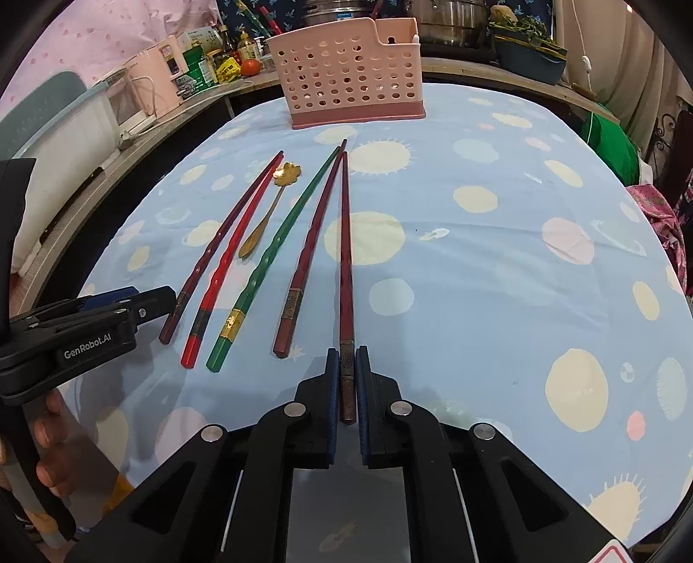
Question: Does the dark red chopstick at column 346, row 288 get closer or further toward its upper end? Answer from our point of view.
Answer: further

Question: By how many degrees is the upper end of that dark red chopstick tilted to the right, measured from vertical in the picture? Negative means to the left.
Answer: -1

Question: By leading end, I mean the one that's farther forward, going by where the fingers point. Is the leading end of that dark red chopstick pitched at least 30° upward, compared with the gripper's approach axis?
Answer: yes

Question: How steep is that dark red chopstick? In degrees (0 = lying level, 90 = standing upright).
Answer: 1°

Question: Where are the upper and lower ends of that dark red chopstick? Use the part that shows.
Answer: column 344, row 152 and column 348, row 424

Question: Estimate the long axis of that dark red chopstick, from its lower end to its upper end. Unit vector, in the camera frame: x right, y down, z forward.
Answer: x=-0.01, y=-0.79, z=0.61

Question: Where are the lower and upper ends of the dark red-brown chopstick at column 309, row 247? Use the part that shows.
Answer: column 279, row 357 and column 344, row 139

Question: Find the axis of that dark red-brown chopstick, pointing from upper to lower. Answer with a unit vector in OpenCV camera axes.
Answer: x=-0.13, y=0.81, z=-0.58

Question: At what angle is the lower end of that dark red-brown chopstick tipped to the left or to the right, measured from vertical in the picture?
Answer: 17° left

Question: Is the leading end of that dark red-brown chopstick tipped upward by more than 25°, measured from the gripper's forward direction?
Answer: yes

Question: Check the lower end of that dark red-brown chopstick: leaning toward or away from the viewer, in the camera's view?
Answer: toward

